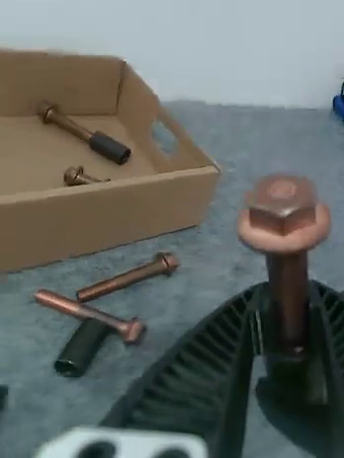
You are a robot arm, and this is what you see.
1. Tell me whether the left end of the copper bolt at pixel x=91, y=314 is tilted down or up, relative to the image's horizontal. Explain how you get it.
Ends: left x=35, y=294; right x=143, y=333
Result: Up
